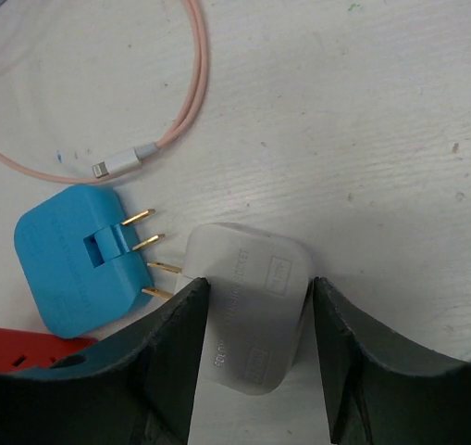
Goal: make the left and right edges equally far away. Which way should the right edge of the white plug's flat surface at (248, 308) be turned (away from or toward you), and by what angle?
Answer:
turn it away from me by 18°
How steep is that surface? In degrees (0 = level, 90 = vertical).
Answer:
2°
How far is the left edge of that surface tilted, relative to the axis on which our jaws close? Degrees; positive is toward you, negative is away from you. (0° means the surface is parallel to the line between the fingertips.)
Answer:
-13
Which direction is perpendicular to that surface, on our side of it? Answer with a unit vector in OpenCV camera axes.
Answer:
x=-0.34, y=0.02, z=-0.94
